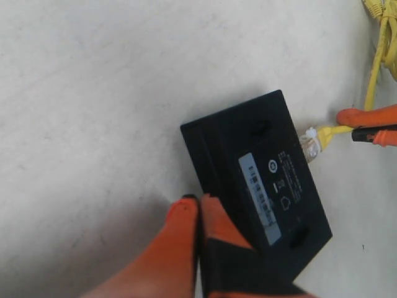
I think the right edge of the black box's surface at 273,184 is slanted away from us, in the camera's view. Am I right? yes
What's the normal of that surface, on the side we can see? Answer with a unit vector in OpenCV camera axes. x=0.59, y=-0.14, z=-0.79
